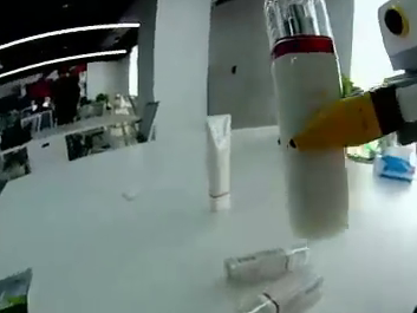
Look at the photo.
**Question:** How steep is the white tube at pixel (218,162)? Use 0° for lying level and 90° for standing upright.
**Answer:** 88 degrees

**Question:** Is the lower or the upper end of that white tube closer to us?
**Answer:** the upper end

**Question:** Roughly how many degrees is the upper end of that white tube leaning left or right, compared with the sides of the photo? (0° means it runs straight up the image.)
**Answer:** left by 1 degree

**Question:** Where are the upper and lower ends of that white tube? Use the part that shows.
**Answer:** (218,115) and (220,209)

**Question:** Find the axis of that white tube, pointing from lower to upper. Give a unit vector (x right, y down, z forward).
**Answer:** (-0.04, -0.97, -0.23)

